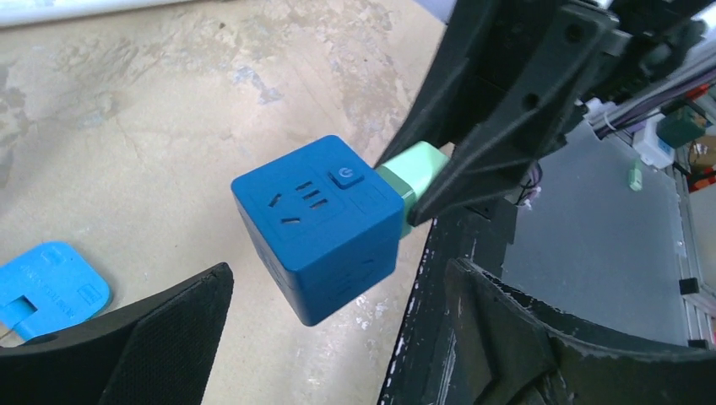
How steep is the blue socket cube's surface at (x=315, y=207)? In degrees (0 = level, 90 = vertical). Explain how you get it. Normal (right, down, forward): x=0.02, y=-0.60, z=-0.80
Up: x=0.42, y=-0.37, z=-0.83
Result: 27°.
